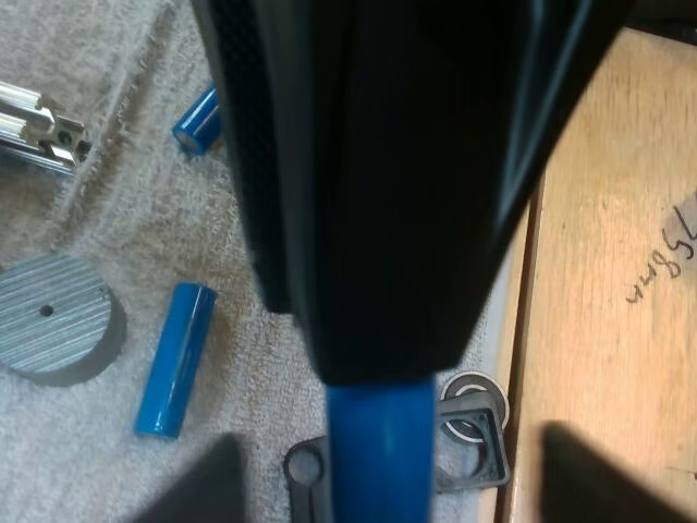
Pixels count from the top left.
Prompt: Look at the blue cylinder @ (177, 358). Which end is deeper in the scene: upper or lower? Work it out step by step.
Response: Ends: upper (197, 283); lower (156, 437)
Axis, lower to upper (right, down, forward): (0.16, -0.91, 0.38)
Result: upper

